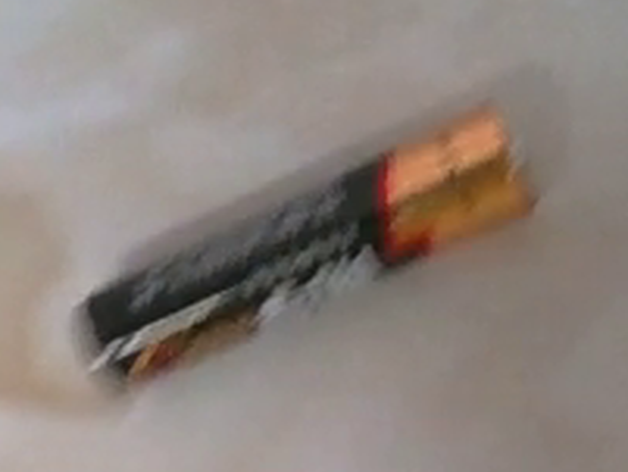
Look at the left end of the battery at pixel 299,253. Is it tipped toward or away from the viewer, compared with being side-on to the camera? away from the viewer
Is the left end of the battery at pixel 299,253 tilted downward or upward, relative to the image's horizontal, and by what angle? 26 degrees downward
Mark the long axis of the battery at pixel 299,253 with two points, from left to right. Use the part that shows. 86,355 and 517,149
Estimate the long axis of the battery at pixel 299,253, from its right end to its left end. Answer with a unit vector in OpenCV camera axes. x=-0.88, y=0.42, z=0.22
